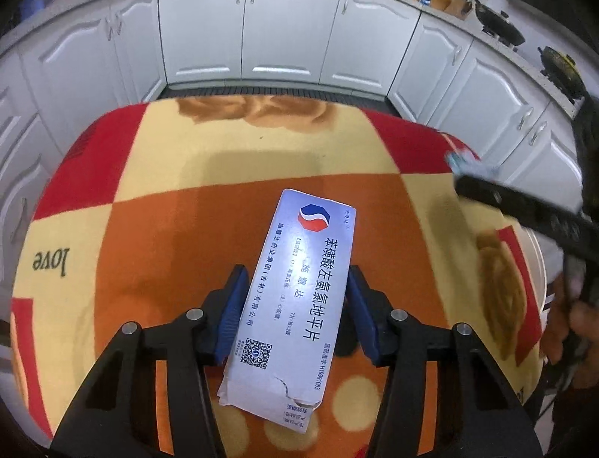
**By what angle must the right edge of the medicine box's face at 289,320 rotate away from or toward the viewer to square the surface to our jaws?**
Turn it 3 degrees toward the viewer

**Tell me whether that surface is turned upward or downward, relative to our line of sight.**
Upward

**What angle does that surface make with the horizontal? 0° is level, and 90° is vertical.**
11 degrees

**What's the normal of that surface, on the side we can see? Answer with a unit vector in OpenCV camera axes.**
x=0.08, y=-0.62, z=-0.78

